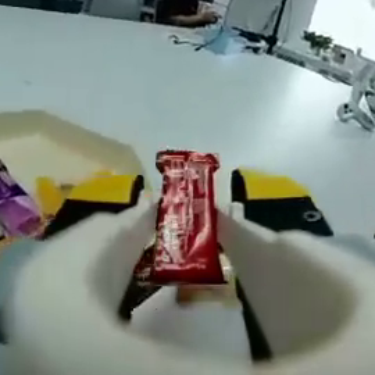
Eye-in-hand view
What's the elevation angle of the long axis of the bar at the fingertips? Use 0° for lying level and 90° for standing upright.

19 deg

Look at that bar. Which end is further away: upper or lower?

the upper end

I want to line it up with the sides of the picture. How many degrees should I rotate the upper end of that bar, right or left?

turn it left by 3 deg

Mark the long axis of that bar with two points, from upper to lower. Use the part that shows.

(191, 151) and (184, 285)

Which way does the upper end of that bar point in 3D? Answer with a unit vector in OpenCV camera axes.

x=0.04, y=-0.83, z=0.56

